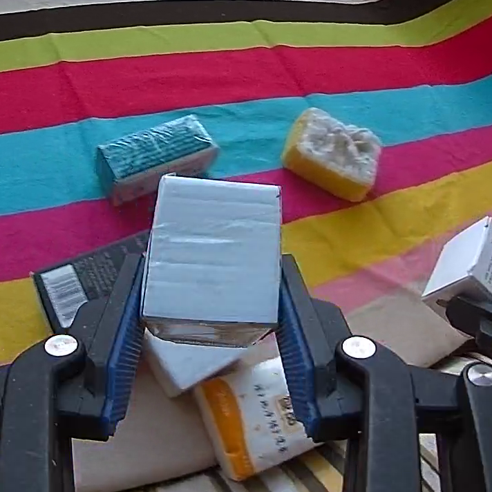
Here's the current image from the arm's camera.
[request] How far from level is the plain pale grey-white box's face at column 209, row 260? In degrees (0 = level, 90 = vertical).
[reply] 13 deg
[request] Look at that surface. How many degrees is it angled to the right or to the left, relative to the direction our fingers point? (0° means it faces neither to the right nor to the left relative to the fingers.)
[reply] Right by 6 deg
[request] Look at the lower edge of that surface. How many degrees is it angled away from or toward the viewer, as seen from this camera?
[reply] Toward by 12 deg
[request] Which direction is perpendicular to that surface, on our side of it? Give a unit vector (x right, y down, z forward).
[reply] [0.17, -0.25, -0.95]
